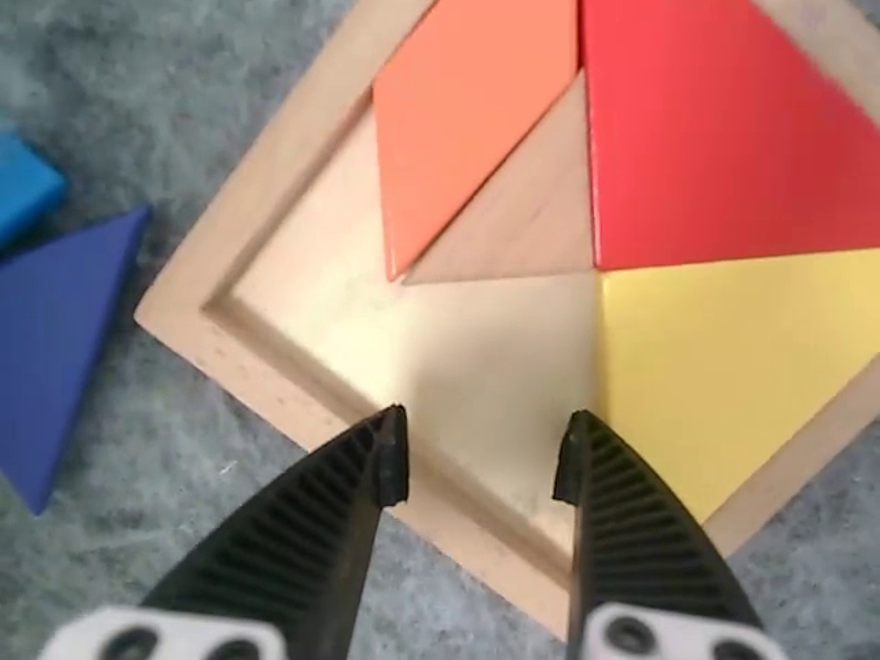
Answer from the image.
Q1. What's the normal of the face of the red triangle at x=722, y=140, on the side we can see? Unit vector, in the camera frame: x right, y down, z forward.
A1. (-0.05, 0.18, -0.98)

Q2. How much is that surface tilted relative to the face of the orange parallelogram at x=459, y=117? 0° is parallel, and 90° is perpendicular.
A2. 1 degree

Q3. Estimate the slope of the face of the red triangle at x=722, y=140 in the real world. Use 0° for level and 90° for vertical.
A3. 1 degree

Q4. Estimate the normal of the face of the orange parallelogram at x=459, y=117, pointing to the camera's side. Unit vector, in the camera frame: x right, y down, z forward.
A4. (-0.03, 0.17, -0.98)

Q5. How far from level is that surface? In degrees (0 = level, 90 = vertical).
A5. 2 degrees

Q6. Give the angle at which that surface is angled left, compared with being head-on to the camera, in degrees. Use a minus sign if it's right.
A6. 0

